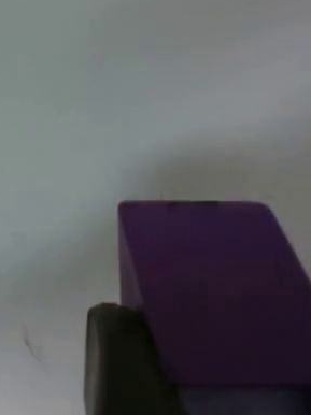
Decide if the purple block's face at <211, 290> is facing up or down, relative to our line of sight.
up
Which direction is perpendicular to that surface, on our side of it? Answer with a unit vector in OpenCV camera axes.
x=-0.01, y=-0.75, z=-0.66
